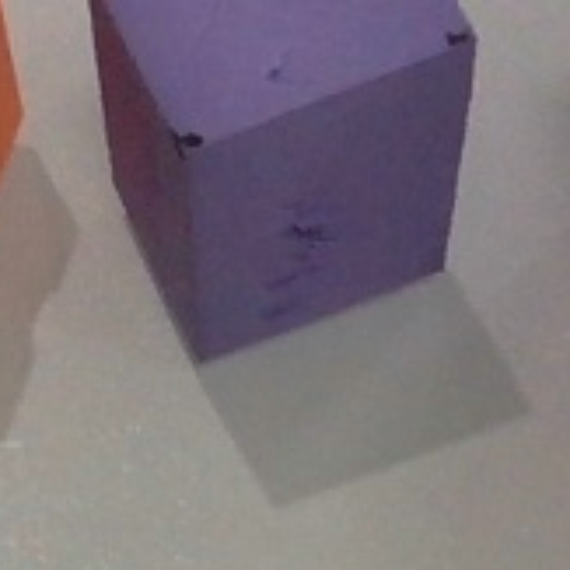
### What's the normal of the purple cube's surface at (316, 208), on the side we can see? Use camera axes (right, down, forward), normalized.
x=0.38, y=0.70, z=-0.61

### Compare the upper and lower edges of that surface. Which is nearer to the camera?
the upper edge

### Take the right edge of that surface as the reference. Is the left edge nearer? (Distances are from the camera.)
yep

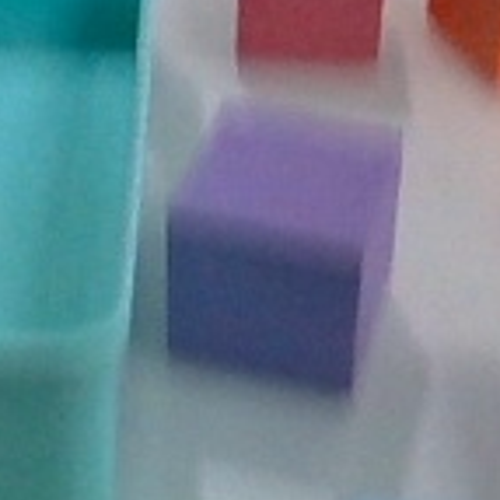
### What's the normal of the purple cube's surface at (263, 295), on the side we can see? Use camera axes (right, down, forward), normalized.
x=-0.26, y=0.63, z=-0.73

